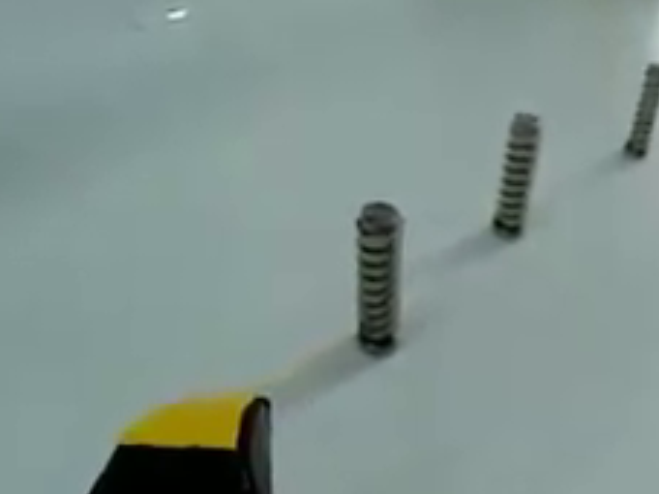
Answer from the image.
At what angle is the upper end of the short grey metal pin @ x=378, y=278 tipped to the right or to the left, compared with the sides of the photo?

0 degrees

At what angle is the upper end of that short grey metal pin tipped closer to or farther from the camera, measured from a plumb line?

2 degrees farther

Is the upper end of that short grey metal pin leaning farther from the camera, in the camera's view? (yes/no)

no

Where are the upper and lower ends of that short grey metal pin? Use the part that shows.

x=380, y=204 and x=379, y=353

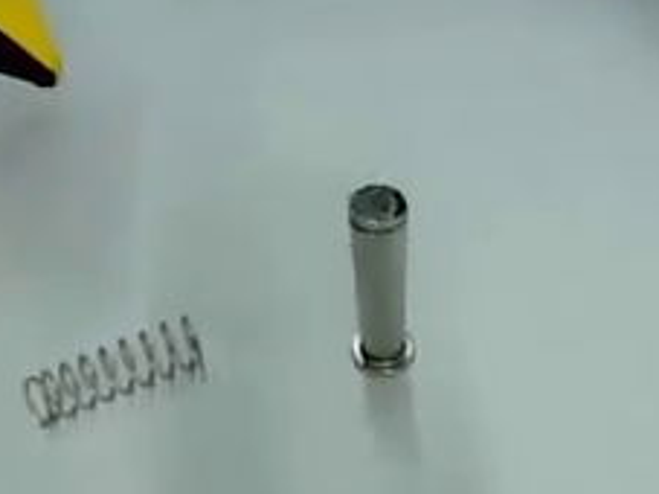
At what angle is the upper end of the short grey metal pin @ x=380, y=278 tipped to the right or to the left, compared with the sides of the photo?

2 degrees left

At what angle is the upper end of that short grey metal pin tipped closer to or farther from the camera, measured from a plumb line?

0 degrees

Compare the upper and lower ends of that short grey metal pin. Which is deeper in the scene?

lower

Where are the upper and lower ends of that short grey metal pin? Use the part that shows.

x=376, y=184 and x=383, y=373

